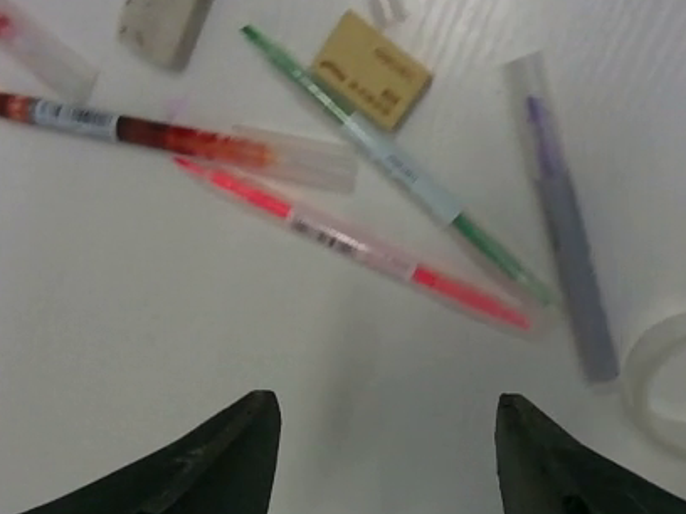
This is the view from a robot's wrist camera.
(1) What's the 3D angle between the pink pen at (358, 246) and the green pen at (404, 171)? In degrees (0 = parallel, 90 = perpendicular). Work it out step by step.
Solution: Ends: right (530, 328); left (175, 159)
Axis, left to right (right, down, forward): x=0.90, y=0.42, z=-0.08
Other ends: right (550, 303); left (244, 26)
Other axis, left to right: x=0.76, y=0.65, z=0.01
Result: 16°
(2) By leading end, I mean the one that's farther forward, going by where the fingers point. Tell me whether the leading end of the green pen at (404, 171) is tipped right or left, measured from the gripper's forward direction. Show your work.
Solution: Ends: left (244, 26); right (550, 303)
Axis, right to left (right, down, forward): x=-0.76, y=-0.65, z=-0.01
Fingers: x=0.07, y=-0.70, z=0.71
Result: left
